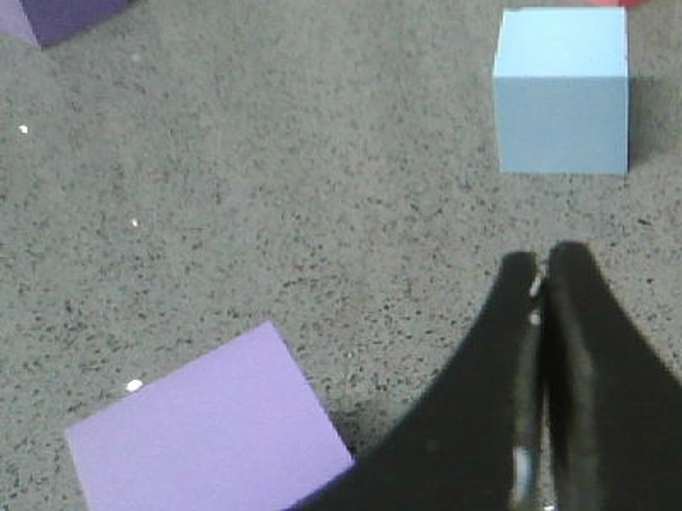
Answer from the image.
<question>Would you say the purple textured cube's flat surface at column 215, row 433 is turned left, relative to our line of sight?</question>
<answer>yes</answer>
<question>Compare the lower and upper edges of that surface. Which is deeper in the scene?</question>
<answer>upper</answer>
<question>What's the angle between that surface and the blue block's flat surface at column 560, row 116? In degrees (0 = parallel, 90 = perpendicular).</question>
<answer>89 degrees</answer>
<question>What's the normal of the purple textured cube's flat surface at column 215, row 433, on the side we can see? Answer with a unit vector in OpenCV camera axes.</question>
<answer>(-0.18, -0.68, -0.72)</answer>
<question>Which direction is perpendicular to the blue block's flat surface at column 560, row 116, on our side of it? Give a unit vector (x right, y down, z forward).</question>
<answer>(-0.21, 0.73, -0.65)</answer>
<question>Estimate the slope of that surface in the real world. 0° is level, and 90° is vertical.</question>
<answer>90 degrees</answer>
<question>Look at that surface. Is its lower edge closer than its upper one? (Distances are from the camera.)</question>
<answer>no</answer>
